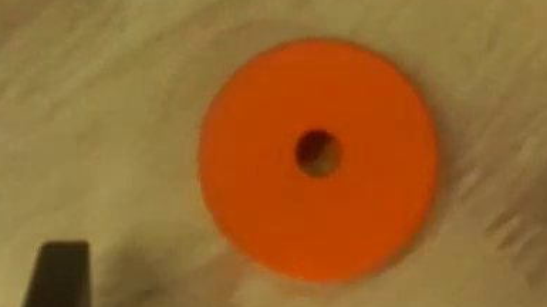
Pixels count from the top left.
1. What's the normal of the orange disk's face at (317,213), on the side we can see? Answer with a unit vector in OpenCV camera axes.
x=0.03, y=-0.02, z=-1.00
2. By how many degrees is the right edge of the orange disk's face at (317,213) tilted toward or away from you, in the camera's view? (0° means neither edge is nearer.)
away from me by 4°
